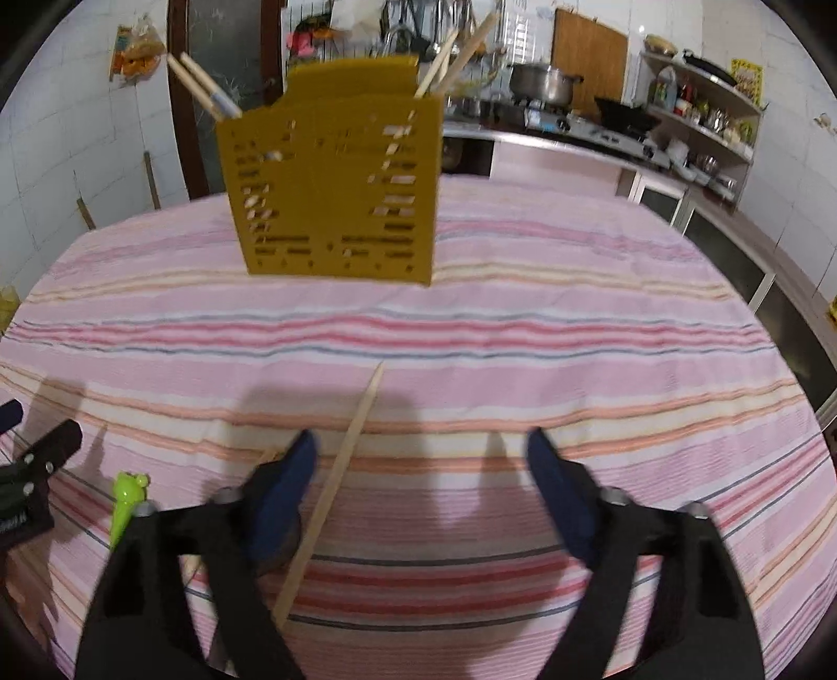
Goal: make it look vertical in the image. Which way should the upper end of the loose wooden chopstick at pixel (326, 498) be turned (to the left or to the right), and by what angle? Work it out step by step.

Ends: upper (383, 364); lower (275, 628)
Result: turn it 22° left

